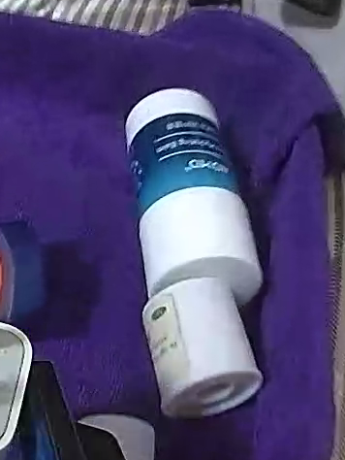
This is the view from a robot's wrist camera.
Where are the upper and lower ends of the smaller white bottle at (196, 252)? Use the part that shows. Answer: (170, 88) and (208, 417)
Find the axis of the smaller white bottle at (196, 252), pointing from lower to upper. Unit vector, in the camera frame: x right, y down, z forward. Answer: [-0.09, -0.85, 0.52]
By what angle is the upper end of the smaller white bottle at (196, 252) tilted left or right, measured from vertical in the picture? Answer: Left by 7 degrees.
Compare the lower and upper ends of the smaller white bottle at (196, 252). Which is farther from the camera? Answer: Upper.
